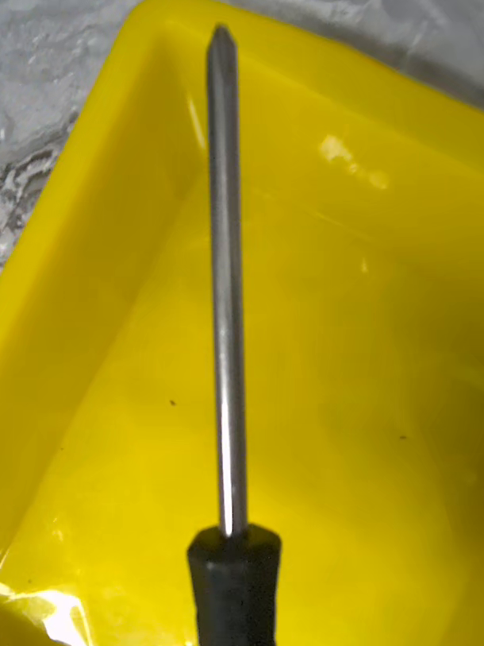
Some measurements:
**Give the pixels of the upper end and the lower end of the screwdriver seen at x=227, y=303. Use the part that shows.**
x=218, y=25 and x=234, y=538

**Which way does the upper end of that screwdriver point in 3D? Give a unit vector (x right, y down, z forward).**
(-0.03, -0.99, 0.10)

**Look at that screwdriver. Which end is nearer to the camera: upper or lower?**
lower

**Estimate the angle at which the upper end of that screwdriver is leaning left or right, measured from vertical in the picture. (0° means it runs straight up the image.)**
left by 2°

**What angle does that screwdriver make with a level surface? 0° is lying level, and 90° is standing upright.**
9°

